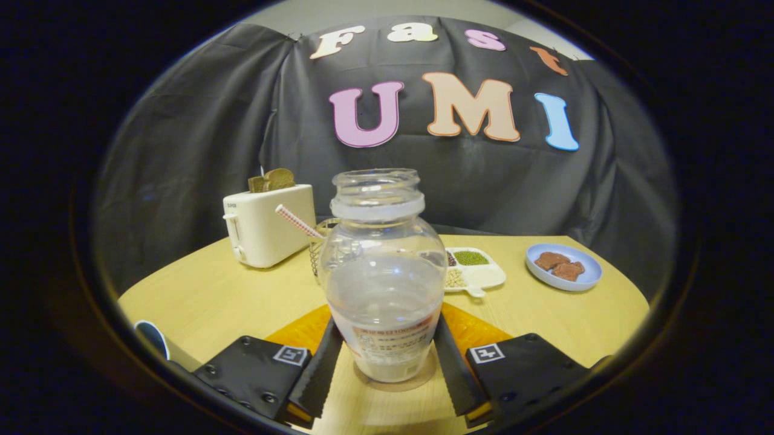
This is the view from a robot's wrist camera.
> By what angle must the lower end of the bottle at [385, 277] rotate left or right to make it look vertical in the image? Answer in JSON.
{"turn": "left", "degrees": 5}
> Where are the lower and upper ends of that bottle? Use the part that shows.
[396, 382] and [377, 169]
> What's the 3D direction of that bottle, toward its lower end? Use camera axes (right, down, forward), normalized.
[0.06, 1.00, 0.02]
